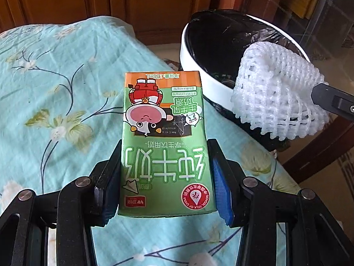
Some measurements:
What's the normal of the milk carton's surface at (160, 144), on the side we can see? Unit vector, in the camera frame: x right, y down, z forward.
x=0.07, y=-0.32, z=-0.94
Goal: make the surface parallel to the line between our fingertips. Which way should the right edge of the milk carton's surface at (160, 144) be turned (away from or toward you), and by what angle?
turn it 1 deg toward me
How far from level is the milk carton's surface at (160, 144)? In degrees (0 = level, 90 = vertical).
11 deg
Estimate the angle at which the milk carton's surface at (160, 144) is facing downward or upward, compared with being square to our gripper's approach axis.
45 deg up
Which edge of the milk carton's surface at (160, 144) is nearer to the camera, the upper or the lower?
lower
